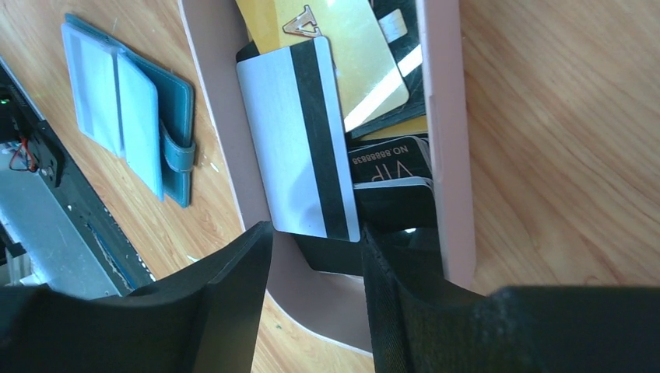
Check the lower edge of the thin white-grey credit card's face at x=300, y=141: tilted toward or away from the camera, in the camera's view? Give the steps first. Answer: Normal (right, down, forward): x=-0.53, y=0.33, z=-0.78
Result: Away.
